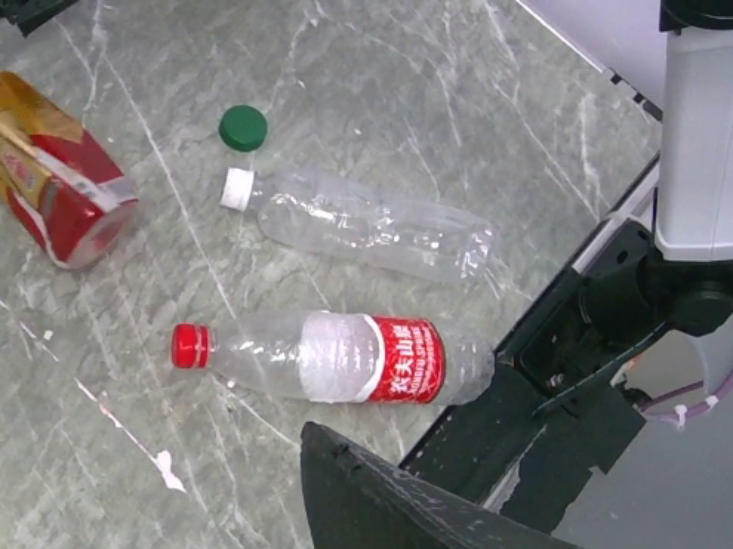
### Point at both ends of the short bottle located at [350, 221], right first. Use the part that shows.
[489, 256] and [223, 189]

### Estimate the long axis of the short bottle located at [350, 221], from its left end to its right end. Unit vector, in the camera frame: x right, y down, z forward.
[0.93, 0.26, 0.27]

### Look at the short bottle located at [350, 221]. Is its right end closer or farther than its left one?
Farther.

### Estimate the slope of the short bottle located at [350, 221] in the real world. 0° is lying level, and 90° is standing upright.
5 degrees.

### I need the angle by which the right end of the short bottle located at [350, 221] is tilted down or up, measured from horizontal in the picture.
Down by 14 degrees.

